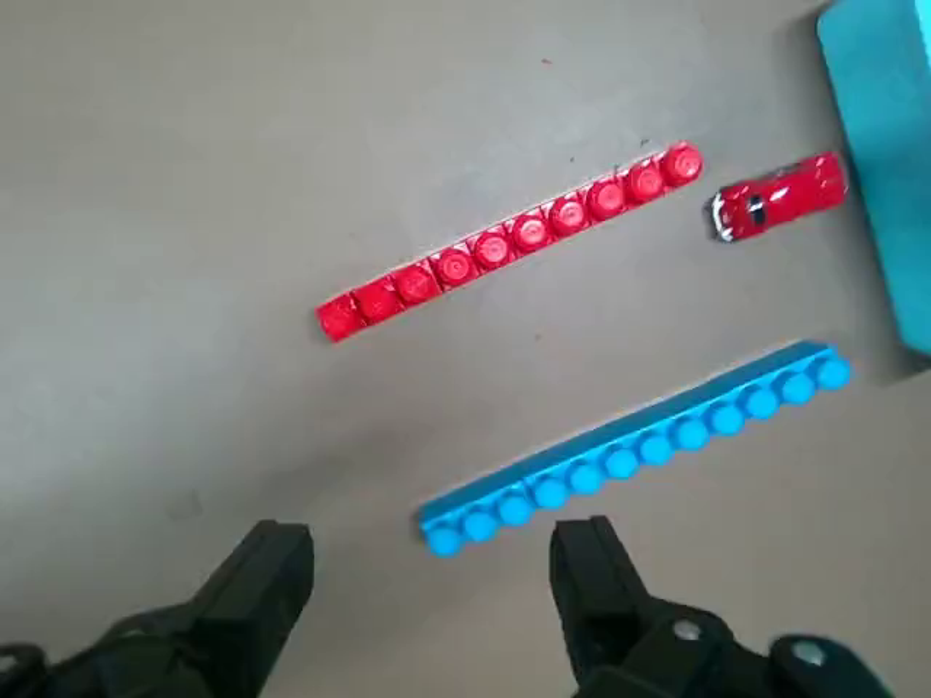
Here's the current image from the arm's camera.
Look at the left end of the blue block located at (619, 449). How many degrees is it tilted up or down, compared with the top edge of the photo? Down by 23 degrees
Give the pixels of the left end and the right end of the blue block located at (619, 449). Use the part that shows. (422, 533) and (841, 352)
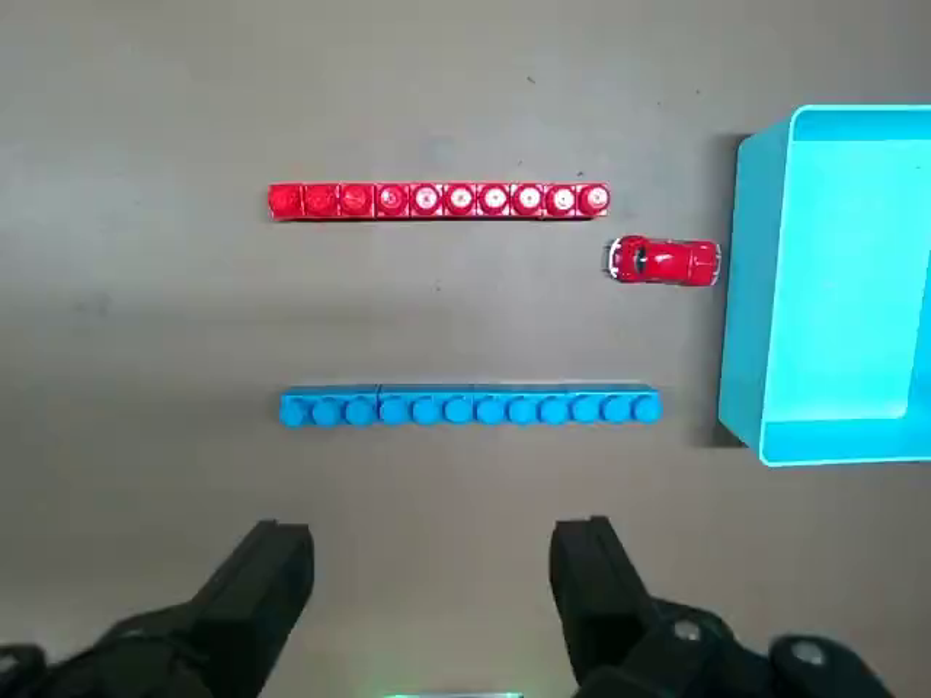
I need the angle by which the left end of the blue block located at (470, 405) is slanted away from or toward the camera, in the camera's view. Toward by 5 degrees
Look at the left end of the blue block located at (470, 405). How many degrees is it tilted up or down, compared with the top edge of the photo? 0 degrees
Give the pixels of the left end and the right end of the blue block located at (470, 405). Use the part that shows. (280, 406) and (661, 403)
